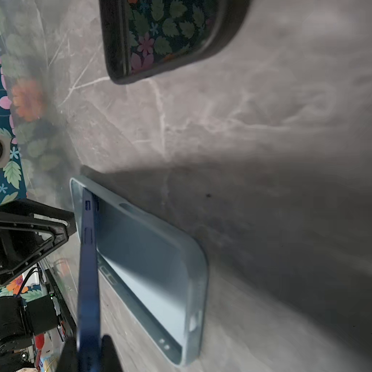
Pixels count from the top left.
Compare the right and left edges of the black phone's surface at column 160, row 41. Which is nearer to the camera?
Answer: right
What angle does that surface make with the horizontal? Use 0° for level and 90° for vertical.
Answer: 4°
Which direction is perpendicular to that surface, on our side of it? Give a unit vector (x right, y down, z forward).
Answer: (-0.71, 0.14, -0.69)
